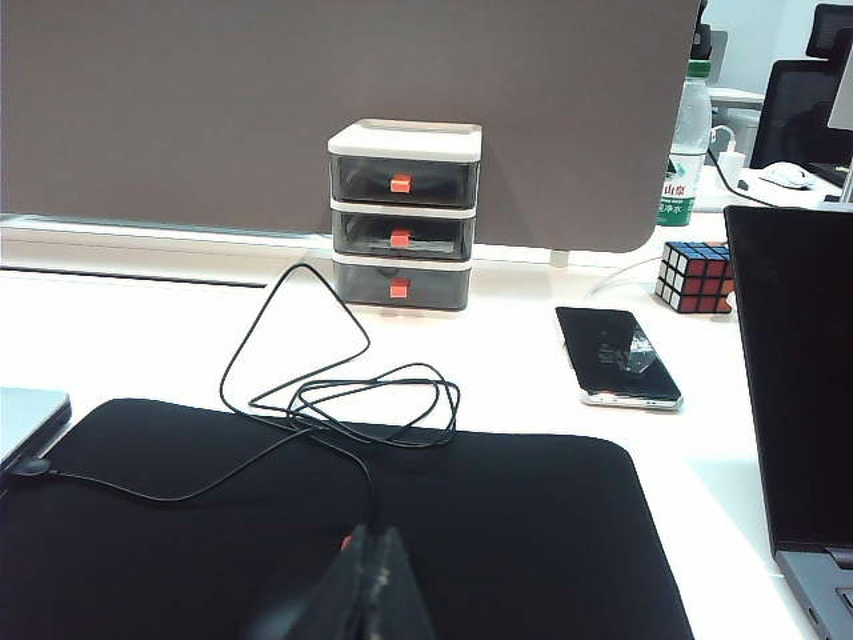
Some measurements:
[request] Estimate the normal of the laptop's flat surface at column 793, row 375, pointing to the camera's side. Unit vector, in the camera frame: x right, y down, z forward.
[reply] x=-0.13, y=-0.12, z=-0.98
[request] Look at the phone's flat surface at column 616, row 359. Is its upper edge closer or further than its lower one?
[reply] Further.
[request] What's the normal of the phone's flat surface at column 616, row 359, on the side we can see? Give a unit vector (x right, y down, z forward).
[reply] x=0.04, y=-0.90, z=-0.43
